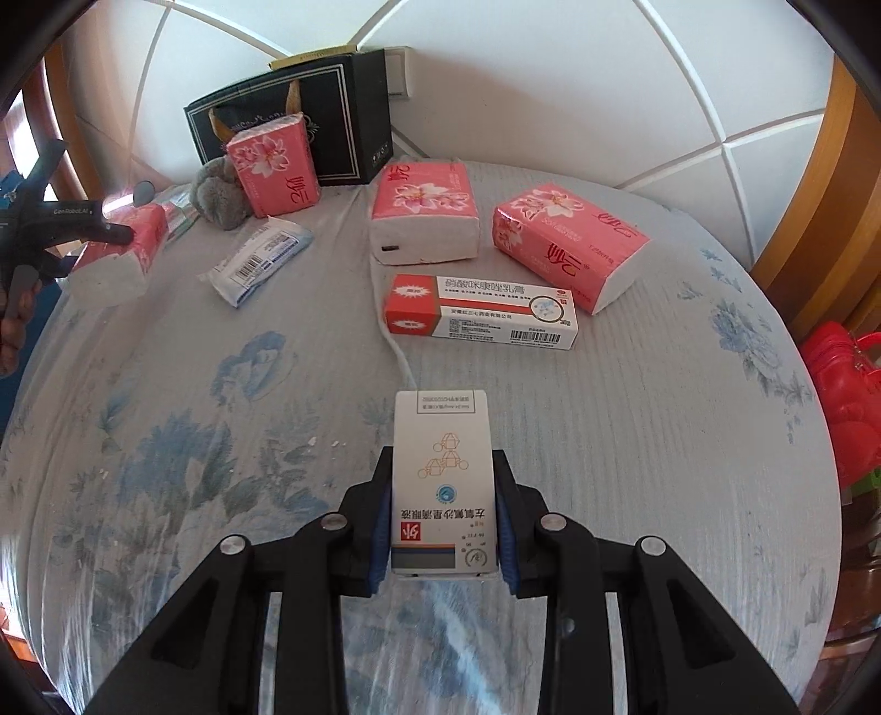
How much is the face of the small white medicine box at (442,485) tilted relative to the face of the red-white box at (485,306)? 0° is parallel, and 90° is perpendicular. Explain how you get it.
Normal (right, down, forward): [-0.04, -0.56, -0.83]
Other normal: [-0.01, -0.57, -0.82]
Result: 2°
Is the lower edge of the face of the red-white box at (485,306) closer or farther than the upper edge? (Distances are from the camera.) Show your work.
Normal (right, down, forward): [-0.01, -0.57, -0.82]
Result: closer
